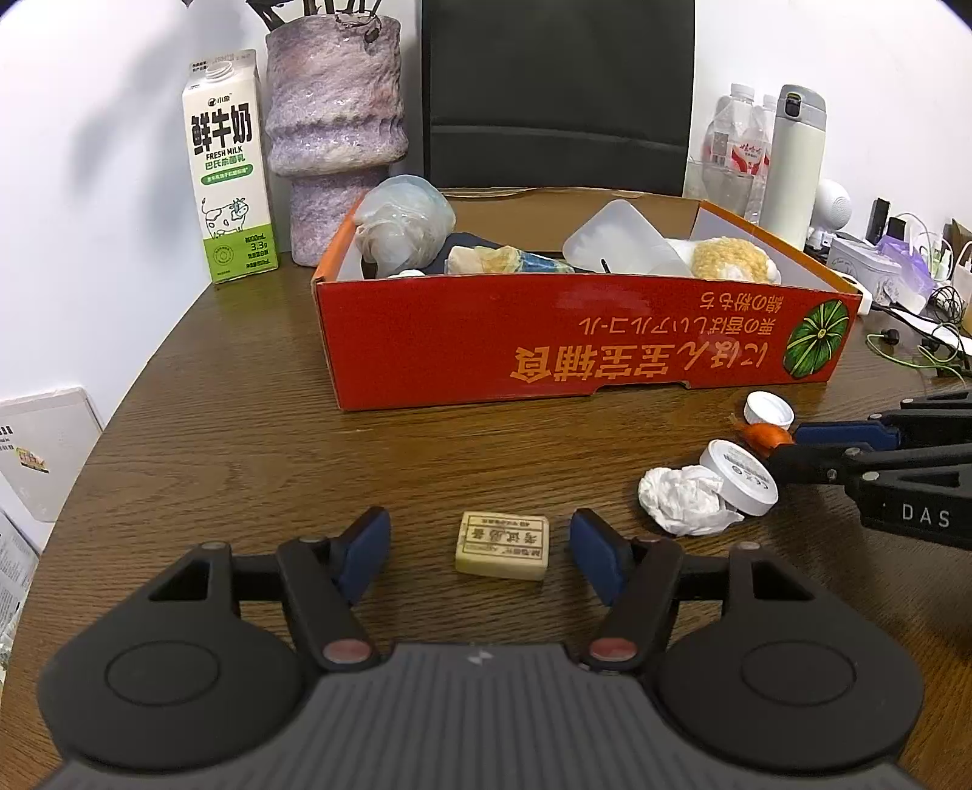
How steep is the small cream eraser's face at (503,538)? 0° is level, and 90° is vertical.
2°
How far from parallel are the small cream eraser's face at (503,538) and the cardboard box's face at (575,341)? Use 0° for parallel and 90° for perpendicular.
88°
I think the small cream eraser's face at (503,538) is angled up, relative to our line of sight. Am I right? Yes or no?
yes
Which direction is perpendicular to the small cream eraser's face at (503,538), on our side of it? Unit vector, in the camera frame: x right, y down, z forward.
(0.01, -0.79, -0.61)
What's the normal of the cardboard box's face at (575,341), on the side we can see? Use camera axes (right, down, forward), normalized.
(0.13, 0.64, -0.76)
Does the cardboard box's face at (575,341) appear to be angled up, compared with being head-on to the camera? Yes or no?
no
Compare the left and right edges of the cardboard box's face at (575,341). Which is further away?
the right edge
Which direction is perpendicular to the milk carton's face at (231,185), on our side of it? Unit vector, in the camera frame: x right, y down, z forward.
(0.38, 0.54, -0.75)
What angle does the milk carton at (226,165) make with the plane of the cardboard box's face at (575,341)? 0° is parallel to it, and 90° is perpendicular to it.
5°
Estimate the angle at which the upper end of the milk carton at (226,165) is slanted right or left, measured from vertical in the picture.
8° left
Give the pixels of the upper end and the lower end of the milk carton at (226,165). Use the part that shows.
(216,55) and (246,276)
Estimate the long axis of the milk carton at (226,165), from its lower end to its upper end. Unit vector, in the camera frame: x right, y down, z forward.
(-0.01, -0.82, -0.58)
